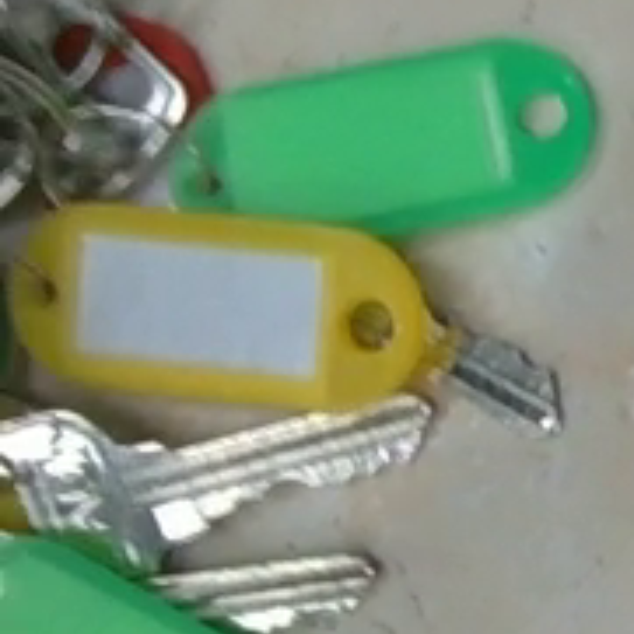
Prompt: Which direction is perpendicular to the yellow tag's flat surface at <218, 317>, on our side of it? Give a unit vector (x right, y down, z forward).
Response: [-0.48, -0.06, -0.88]

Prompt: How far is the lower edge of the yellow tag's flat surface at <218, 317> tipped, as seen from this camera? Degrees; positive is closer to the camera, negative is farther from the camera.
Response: 4

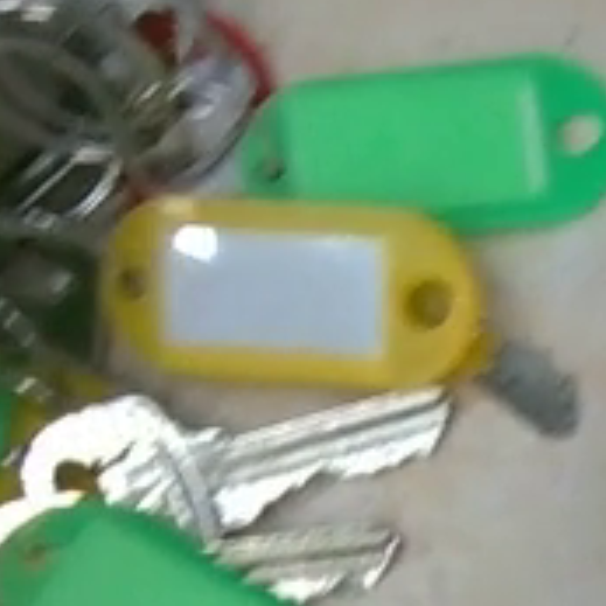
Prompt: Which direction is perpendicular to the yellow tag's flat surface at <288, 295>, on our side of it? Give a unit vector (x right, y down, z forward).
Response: [-0.43, -0.24, -0.87]

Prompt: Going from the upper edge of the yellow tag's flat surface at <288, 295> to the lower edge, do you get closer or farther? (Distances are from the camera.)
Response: closer

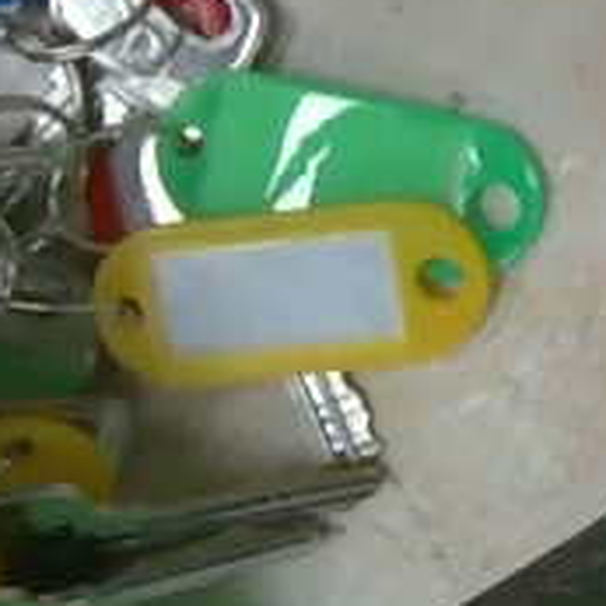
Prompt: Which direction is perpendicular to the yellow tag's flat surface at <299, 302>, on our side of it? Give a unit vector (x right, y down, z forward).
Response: [-0.27, 0.19, -0.94]

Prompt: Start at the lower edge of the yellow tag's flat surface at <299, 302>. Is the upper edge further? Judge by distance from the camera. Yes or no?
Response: no

